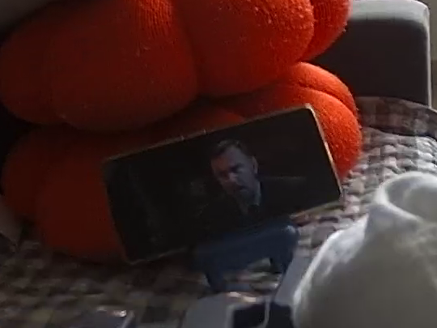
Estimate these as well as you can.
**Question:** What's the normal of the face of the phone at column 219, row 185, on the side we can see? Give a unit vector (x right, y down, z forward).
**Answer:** (0.04, -0.23, -0.97)

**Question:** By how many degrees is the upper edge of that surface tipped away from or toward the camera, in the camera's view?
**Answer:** 11 degrees away from the camera

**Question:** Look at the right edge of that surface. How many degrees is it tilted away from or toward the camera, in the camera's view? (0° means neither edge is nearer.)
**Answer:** 3 degrees away from the camera

